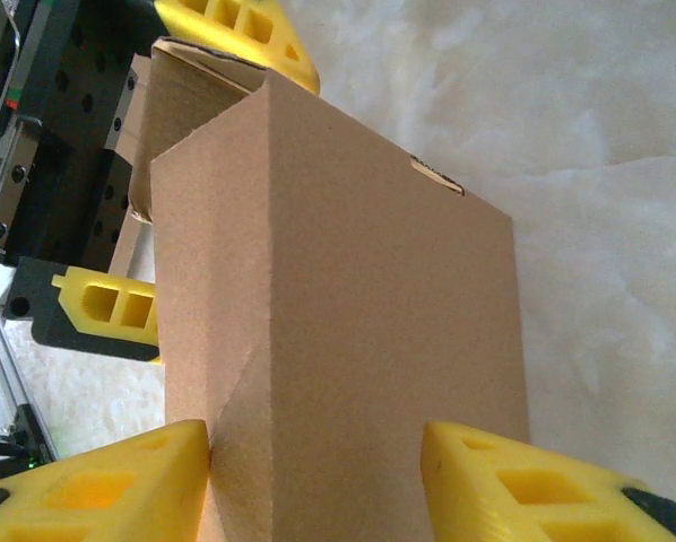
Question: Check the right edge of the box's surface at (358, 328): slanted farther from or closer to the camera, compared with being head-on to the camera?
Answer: Farther.

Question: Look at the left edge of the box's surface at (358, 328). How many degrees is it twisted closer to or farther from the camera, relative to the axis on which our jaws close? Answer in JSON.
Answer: {"direction": "closer", "degrees": 48}

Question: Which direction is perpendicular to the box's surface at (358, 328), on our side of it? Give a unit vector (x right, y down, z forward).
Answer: x=0.78, y=-0.11, z=-0.62

